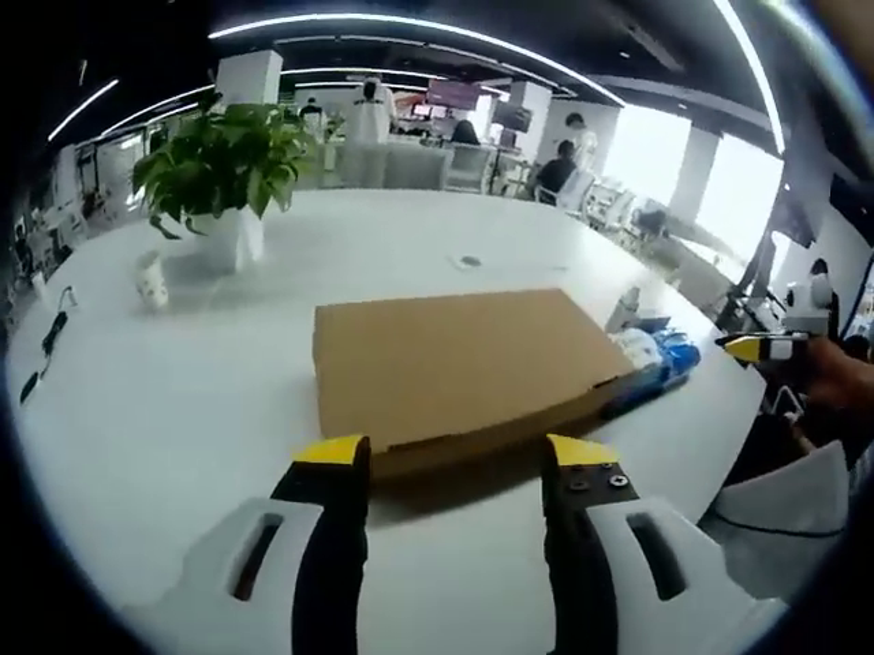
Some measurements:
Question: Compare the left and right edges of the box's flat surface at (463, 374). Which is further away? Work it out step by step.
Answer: Normal (right, down, forward): [0.10, -0.73, -0.68]
Result: The right edge.

